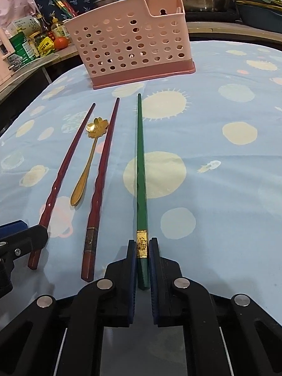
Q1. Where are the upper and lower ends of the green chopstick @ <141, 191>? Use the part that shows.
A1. <139, 93> and <143, 290>

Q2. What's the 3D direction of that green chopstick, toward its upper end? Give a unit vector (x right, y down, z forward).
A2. (-0.02, -0.79, 0.62)

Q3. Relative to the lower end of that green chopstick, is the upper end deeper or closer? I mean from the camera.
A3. Deeper.

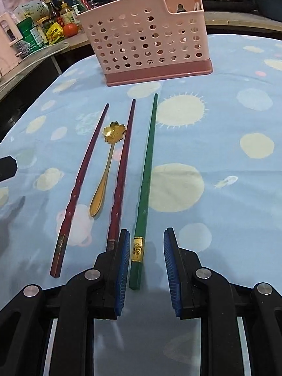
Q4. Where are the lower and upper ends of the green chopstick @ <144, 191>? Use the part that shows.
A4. <133, 290> and <156, 93>

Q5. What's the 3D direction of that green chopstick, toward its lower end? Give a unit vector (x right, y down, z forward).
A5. (-0.11, 0.83, -0.55)

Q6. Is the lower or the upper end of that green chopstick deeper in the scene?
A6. The upper end.

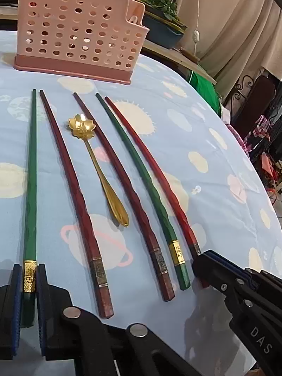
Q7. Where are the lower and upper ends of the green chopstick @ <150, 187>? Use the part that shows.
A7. <186, 289> and <96, 93>

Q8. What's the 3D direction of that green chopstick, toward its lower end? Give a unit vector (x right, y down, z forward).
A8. (0.38, 0.82, -0.43)

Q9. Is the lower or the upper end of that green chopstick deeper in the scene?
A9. The upper end.

